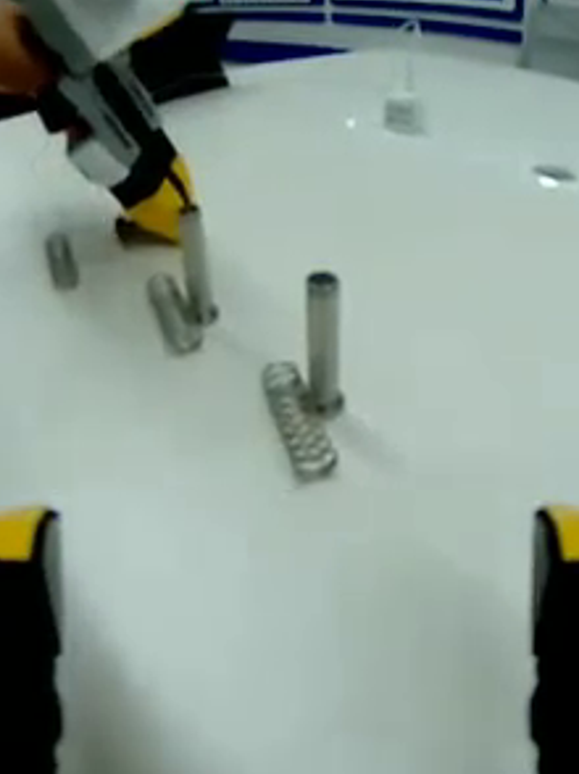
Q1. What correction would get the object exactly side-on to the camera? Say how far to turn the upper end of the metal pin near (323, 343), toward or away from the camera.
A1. Turn it 37 degrees away from the camera.

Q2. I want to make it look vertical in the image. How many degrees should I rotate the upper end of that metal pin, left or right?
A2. 0 degrees.

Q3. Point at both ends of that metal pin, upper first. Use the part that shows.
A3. (323, 272) and (323, 414)

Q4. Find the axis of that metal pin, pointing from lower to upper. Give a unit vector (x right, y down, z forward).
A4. (-0.04, -0.76, -0.65)

